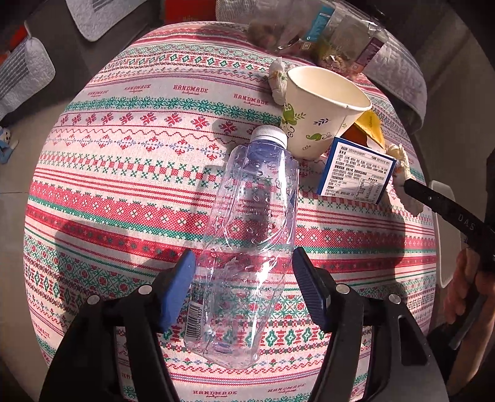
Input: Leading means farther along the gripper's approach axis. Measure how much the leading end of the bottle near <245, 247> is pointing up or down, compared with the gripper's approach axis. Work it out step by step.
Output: Ends: upper <275, 126>; lower <212, 364>
Axis, lower to upper (right, down, forward): [0.25, -0.91, 0.34]
Fingers: [-0.03, -0.25, 0.97]
Result: 56° up
